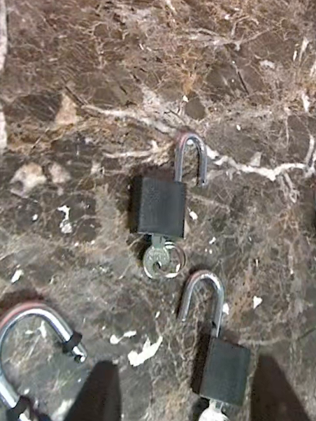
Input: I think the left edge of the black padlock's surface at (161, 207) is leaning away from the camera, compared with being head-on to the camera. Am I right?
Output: no
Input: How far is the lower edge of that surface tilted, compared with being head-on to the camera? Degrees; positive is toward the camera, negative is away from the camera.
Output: 3
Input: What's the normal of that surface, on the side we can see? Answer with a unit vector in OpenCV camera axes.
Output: x=0.62, y=-0.04, z=-0.78
